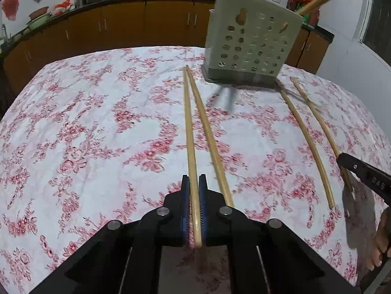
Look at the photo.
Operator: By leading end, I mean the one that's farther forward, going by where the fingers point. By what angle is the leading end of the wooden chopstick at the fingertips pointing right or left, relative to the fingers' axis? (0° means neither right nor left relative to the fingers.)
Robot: Left by 5 degrees
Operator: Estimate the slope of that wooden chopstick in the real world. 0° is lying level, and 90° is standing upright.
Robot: 3 degrees
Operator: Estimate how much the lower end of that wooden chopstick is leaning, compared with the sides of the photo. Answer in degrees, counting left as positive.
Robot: -5
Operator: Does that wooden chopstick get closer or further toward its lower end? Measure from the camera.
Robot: Closer
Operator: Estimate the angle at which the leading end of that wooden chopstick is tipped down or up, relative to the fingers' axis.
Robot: Up by 34 degrees
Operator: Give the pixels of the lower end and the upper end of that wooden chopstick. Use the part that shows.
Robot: (199, 247) and (184, 68)
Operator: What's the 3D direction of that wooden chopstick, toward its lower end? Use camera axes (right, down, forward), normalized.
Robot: x=0.08, y=0.78, z=-0.62
